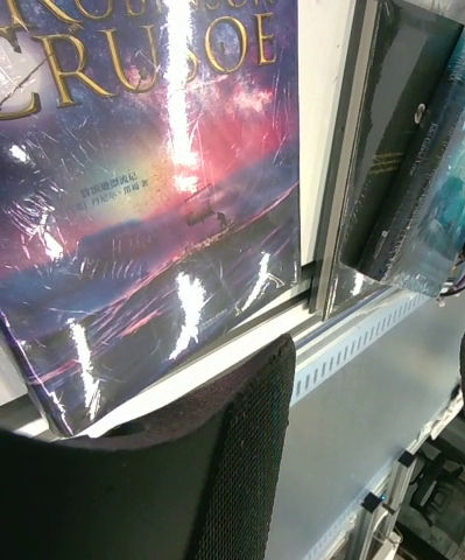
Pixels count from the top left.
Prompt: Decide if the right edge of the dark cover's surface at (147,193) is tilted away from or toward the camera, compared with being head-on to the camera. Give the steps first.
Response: Normal (right, down, forward): (0.65, 0.42, -0.63)
Result: Away from the camera.

